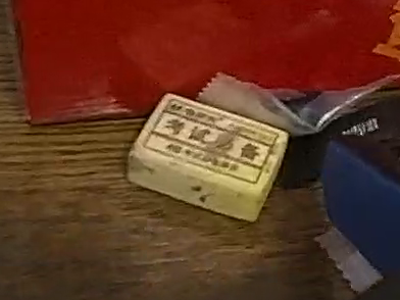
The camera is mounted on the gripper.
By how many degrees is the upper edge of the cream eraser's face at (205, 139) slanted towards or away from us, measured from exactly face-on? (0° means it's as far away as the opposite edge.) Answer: Away from us by 36°.
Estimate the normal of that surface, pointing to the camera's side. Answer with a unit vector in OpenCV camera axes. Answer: (0.06, -0.57, -0.82)
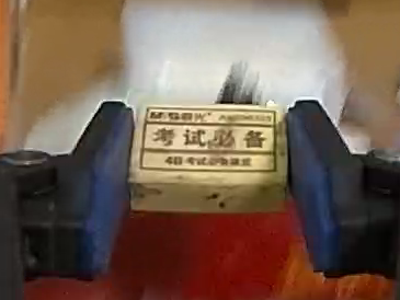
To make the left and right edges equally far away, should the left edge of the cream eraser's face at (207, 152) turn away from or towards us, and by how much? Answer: Turn it towards us by 2°.
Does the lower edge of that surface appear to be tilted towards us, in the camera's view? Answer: Yep.
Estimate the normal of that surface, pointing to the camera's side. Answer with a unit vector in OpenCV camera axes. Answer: (-0.03, -0.64, -0.77)
